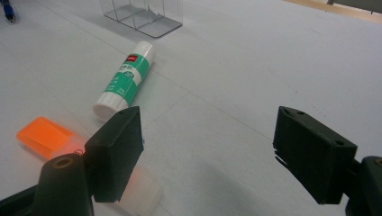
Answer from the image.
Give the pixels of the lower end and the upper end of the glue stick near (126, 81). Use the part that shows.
(101, 119) and (151, 44)
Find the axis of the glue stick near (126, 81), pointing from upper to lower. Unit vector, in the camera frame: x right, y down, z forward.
[-0.21, 0.72, -0.66]
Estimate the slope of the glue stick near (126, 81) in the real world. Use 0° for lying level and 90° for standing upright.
1°
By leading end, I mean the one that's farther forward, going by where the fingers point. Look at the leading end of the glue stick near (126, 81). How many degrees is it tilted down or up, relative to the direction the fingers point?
30° up
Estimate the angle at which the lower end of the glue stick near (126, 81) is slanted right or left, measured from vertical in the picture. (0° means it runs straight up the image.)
34° left
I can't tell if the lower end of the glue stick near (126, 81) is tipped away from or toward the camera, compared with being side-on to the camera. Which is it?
toward the camera
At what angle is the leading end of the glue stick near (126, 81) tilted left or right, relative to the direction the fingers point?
14° right
